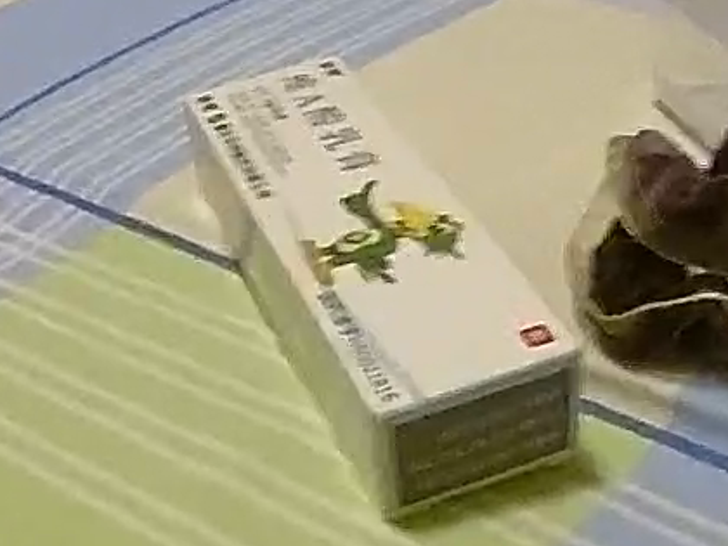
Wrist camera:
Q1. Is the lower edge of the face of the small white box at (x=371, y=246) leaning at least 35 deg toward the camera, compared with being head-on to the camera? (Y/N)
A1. Y

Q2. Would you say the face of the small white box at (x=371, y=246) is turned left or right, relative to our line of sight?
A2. left

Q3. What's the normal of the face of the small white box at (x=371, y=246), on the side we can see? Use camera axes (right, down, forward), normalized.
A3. x=-0.11, y=-0.80, z=-0.59

